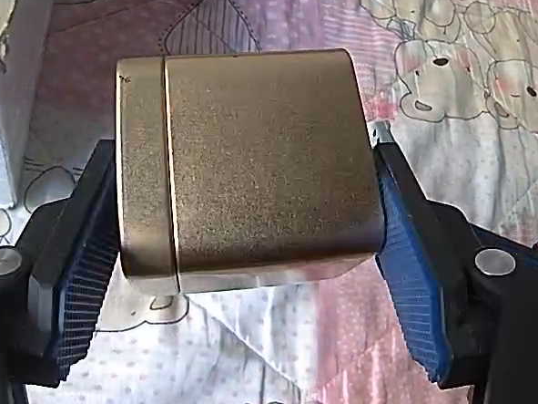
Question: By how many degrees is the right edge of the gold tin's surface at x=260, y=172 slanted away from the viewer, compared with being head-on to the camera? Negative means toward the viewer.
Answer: 12

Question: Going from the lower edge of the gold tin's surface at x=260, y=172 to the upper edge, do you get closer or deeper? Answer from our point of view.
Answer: Deeper

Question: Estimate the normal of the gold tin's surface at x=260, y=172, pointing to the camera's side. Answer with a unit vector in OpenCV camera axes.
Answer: (0.21, -0.20, -0.96)

